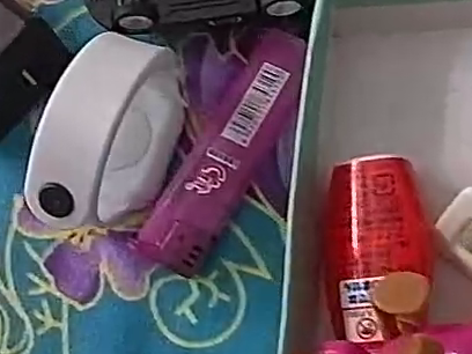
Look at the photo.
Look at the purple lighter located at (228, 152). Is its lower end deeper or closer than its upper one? Closer.
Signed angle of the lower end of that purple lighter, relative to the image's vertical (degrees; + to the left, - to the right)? 31
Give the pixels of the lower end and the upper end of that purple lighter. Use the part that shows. (158, 263) and (294, 37)
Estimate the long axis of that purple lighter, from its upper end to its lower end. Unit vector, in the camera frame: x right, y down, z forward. [-0.48, 0.86, -0.16]
